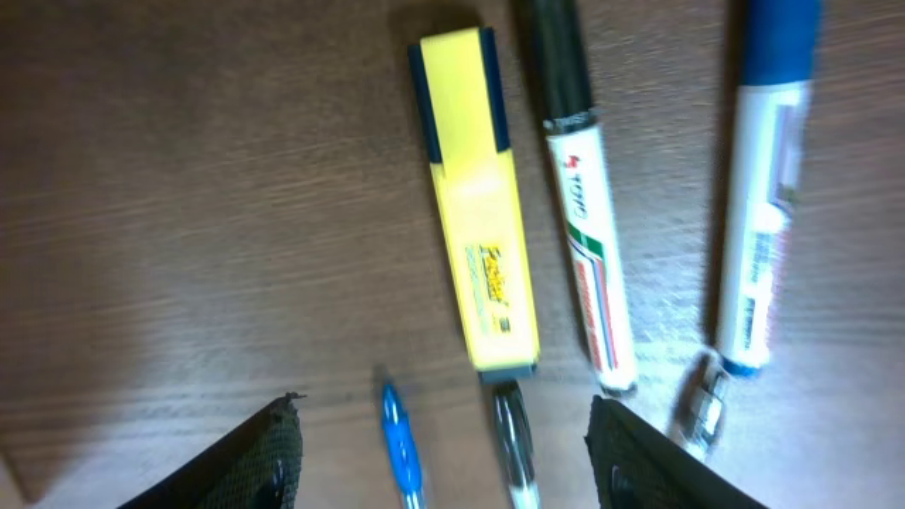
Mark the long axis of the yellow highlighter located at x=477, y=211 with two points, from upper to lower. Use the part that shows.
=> x=444, y=33 and x=508, y=380
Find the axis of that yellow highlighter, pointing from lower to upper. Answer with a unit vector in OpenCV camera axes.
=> [-0.19, -0.89, -0.42]
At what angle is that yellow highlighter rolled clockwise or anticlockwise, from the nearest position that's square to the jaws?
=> 12° anticlockwise
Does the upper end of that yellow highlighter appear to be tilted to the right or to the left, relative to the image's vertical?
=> left
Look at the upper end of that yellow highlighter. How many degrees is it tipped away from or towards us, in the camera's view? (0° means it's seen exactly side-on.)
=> 23° towards
